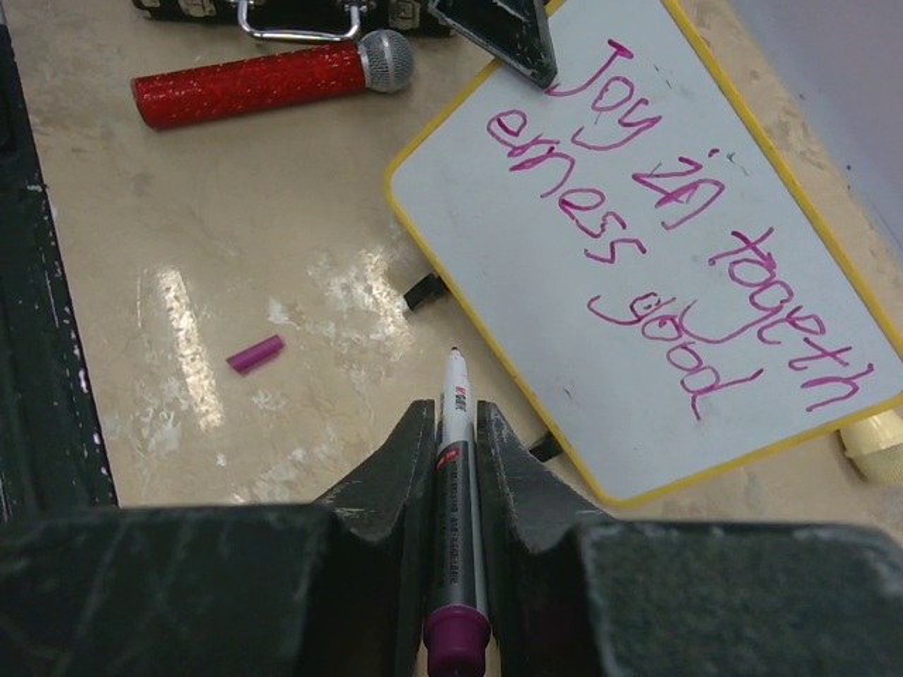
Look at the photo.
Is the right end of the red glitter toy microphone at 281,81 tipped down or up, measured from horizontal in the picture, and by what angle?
11 degrees up
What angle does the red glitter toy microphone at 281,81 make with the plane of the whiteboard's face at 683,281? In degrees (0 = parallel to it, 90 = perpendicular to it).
41 degrees
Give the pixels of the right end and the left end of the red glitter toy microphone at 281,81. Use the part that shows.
413,56 and 138,109
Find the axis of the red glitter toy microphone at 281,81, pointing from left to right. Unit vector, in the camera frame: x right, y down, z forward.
[0.95, -0.27, 0.15]
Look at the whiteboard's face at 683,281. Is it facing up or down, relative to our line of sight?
Down
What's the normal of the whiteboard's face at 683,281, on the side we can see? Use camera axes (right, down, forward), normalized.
[-0.47, 0.32, -0.82]
